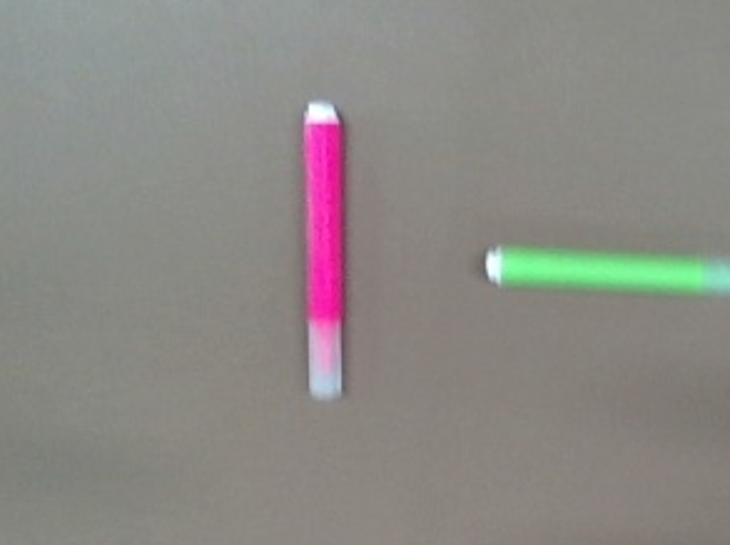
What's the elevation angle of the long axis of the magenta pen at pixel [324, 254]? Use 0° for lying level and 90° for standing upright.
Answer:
0 deg.
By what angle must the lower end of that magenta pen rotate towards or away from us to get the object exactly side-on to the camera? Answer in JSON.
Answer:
{"turn": "towards", "degrees": 8}
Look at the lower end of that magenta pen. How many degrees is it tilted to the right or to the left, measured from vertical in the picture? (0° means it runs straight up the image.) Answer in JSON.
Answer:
{"direction": "none", "degrees": 0}
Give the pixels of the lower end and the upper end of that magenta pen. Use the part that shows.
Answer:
[325, 399] and [323, 103]
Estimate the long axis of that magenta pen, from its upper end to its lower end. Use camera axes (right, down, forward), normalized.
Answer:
[-0.02, 0.99, 0.14]
